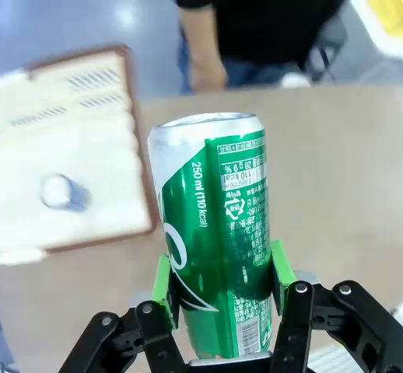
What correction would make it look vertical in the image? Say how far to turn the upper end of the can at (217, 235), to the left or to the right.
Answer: turn it to the right by 6°
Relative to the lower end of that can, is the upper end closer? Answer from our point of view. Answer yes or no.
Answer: yes
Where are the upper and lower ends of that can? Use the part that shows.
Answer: (203, 114) and (231, 357)
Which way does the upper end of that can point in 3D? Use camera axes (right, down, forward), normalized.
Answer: x=-0.12, y=-0.96, z=-0.25
